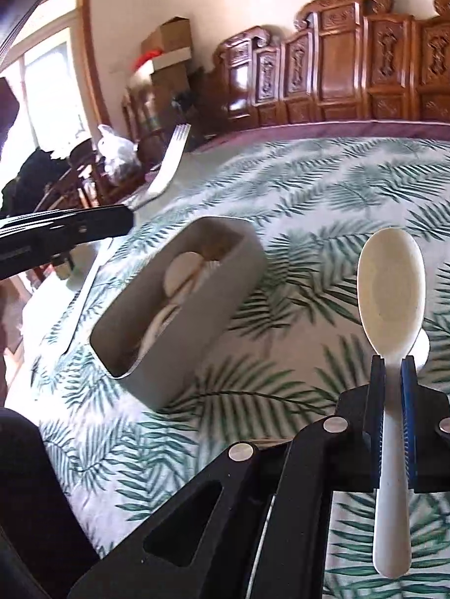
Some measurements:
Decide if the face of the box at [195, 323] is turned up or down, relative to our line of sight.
Down

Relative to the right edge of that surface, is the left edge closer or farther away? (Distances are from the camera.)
Closer

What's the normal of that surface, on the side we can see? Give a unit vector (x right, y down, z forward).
x=0.65, y=0.22, z=-0.72

